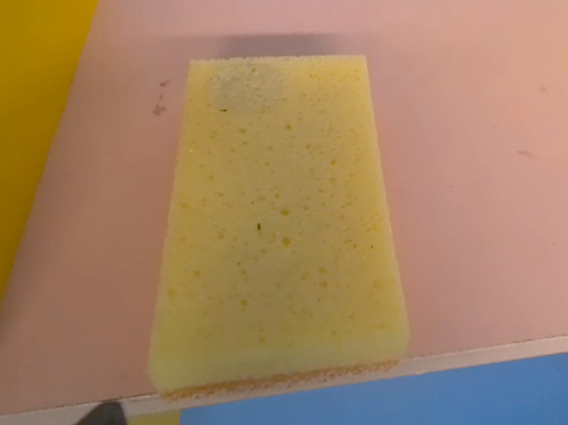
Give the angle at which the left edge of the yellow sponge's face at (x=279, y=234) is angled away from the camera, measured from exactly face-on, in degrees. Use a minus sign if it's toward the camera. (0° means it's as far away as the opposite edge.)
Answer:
4
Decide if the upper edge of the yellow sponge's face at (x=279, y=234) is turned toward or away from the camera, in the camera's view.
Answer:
away from the camera
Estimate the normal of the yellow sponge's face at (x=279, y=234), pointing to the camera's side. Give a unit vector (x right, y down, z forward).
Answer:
(-0.05, -0.51, -0.86)
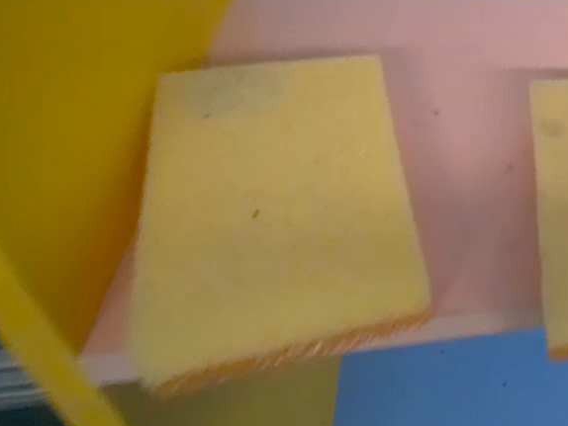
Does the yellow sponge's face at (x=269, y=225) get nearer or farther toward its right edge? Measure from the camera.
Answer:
nearer
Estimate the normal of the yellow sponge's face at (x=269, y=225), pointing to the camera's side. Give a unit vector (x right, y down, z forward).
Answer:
(-0.19, -0.65, -0.73)
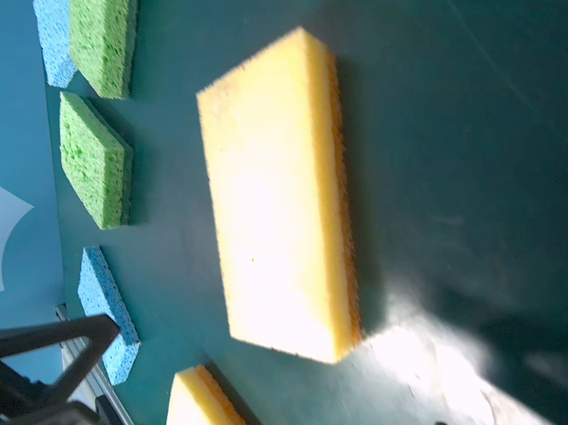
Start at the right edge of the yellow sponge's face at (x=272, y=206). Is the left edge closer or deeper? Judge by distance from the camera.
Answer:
deeper
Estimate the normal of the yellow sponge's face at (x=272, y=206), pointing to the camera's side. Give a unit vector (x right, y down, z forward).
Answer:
(-0.73, 0.06, -0.68)
